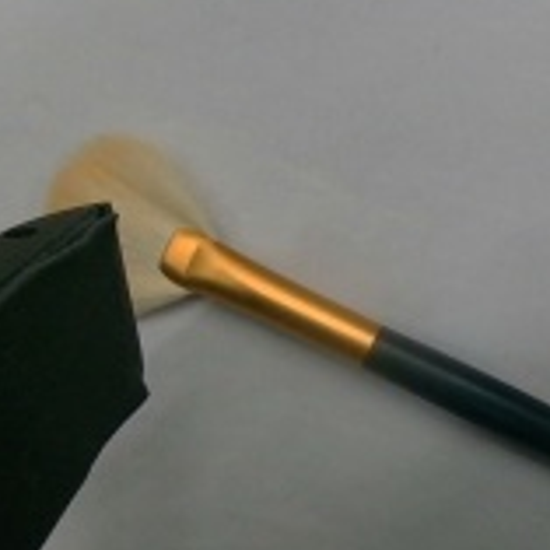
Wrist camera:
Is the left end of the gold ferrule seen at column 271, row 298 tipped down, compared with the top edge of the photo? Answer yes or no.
no
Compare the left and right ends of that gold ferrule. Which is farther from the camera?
the left end
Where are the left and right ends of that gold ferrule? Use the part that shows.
column 165, row 248 and column 372, row 345
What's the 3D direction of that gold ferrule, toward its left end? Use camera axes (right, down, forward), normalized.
[-0.88, -0.42, 0.21]
